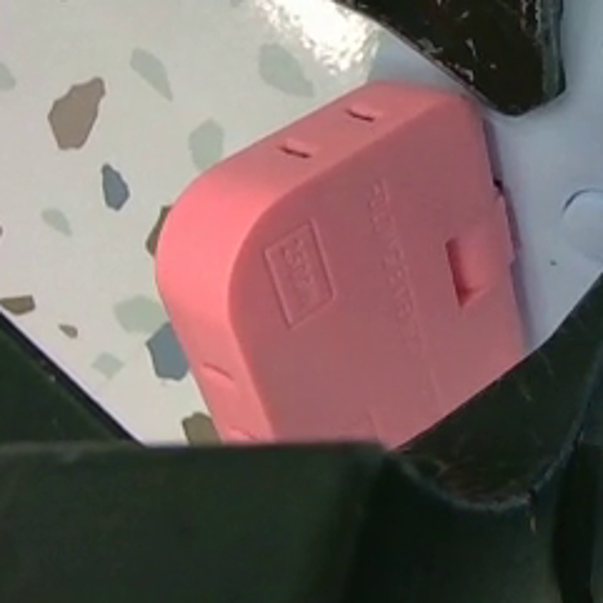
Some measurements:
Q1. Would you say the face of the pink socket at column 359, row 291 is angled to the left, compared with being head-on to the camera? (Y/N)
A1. N

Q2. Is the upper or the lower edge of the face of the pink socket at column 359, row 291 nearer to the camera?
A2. upper

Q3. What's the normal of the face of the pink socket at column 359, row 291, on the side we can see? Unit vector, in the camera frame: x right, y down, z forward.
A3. (0.66, 0.24, -0.71)

